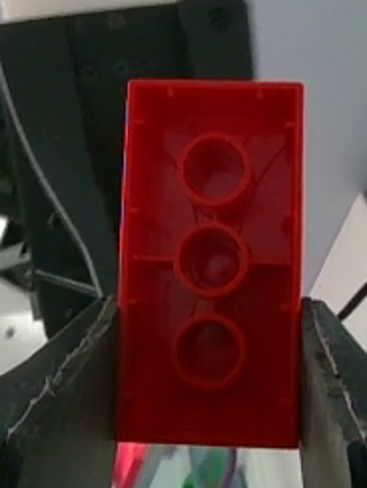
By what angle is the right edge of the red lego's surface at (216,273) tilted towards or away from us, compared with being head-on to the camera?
4° towards
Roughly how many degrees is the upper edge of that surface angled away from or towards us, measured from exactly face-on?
3° away
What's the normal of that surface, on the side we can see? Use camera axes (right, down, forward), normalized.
x=-0.10, y=-0.10, z=-0.99
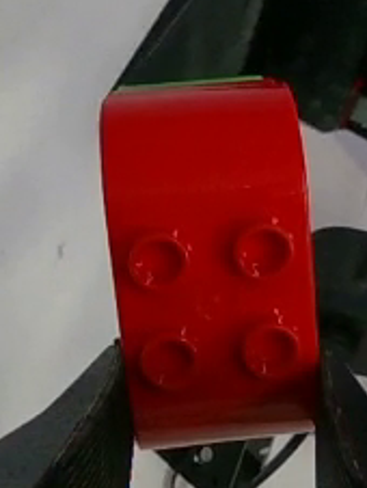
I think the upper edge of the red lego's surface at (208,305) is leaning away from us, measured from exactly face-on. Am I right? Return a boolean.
false
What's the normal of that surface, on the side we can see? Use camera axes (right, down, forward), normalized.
x=0.00, y=0.15, z=-0.99
